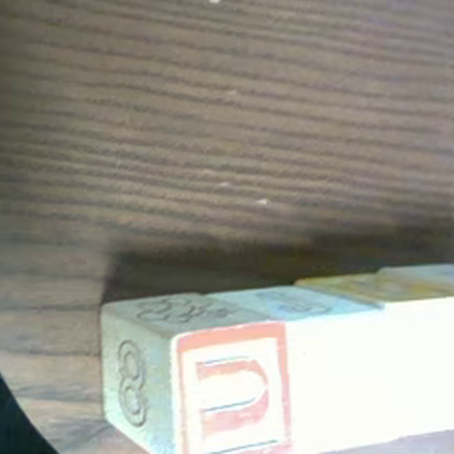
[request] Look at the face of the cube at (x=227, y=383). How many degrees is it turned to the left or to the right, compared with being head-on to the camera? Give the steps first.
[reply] Normal (right, down, forward): [0.64, 0.08, -0.76]
Result: 40 degrees right
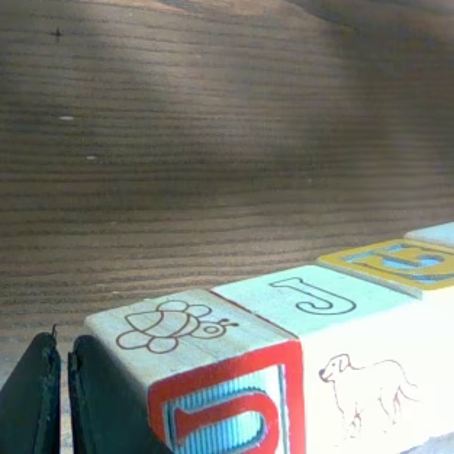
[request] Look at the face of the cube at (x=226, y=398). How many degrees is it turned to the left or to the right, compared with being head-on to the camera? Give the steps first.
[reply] Normal (right, down, forward): [0.60, 0.08, -0.80]
Result: 38 degrees right
